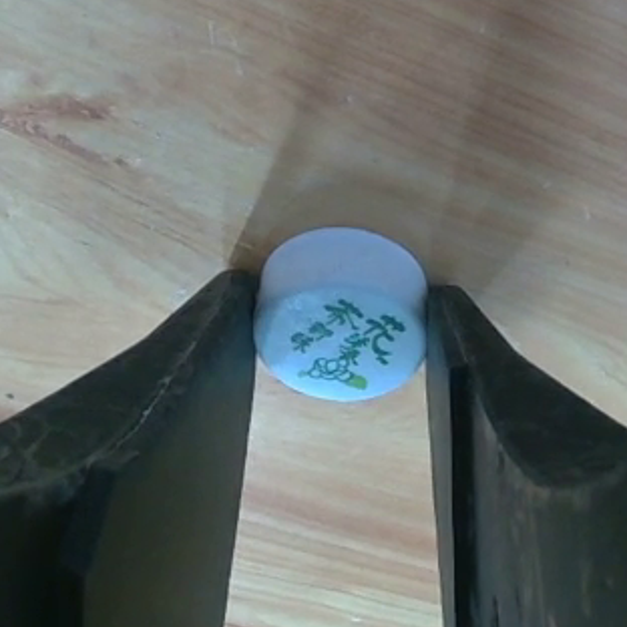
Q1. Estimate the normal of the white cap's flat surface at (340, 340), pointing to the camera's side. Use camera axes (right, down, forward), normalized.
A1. [-0.02, 0.64, -0.76]

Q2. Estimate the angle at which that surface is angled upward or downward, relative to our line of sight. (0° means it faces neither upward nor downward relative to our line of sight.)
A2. 42° downward

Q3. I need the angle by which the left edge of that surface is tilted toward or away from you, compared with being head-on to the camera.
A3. 0°

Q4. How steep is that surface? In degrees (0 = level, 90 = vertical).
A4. 7°

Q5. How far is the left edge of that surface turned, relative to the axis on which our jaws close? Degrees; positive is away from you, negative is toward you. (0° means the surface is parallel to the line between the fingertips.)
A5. -3

